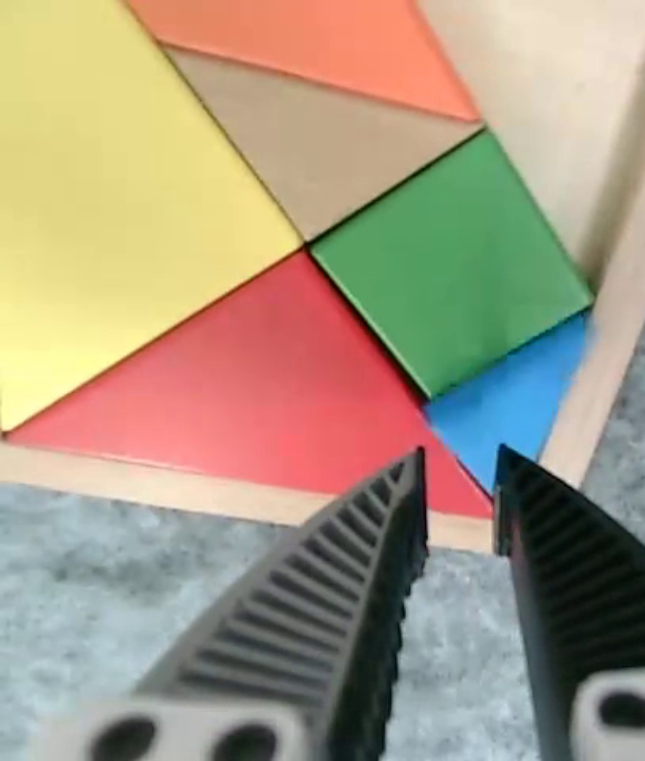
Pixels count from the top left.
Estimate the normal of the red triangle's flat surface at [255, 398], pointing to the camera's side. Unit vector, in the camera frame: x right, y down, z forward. (-0.18, 0.49, -0.86)
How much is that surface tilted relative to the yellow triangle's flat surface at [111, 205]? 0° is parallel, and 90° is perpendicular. 0 degrees.
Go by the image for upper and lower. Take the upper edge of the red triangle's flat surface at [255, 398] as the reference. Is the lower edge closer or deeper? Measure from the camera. Deeper.
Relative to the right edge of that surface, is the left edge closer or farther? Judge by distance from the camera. Farther.
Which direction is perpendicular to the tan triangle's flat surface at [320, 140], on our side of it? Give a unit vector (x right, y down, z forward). (-0.15, 0.43, -0.89)
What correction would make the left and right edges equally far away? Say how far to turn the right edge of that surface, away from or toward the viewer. Turn it away from the viewer by 9 degrees.
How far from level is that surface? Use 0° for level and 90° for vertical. 3 degrees.
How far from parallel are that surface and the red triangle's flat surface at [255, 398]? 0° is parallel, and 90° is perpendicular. 4 degrees.
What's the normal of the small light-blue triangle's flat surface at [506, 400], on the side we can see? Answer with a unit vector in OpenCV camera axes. (-0.12, 0.46, -0.88)
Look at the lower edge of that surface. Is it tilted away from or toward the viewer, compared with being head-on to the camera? Away from the viewer.
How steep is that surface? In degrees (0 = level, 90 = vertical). 2 degrees.
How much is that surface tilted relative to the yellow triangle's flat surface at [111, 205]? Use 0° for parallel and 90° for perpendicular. 4 degrees.
